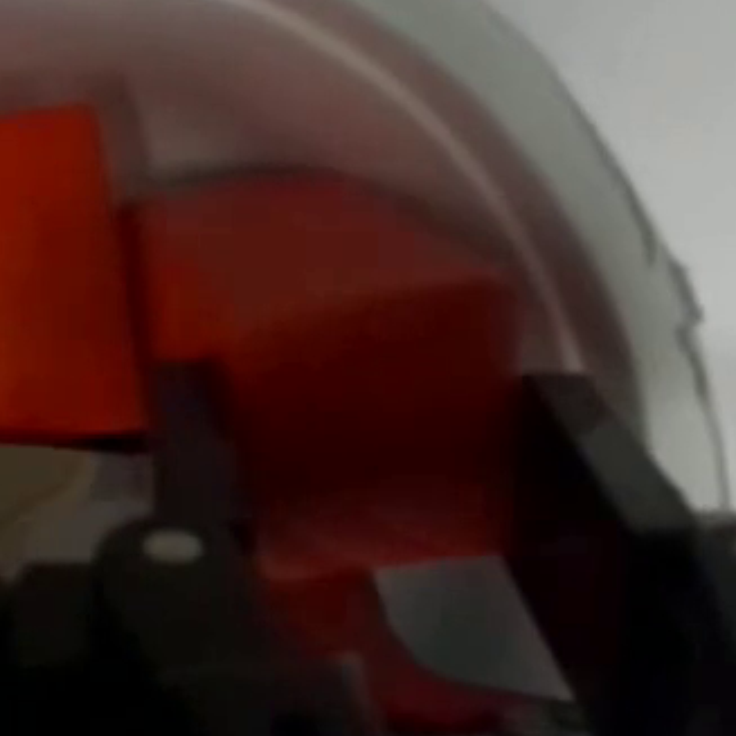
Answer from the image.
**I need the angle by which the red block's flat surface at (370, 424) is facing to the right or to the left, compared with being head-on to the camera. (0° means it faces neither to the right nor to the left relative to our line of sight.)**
right by 20 degrees

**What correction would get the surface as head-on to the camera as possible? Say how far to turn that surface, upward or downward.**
turn it up by 12 degrees

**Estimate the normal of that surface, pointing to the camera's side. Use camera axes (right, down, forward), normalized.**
[0.33, 0.16, -0.93]

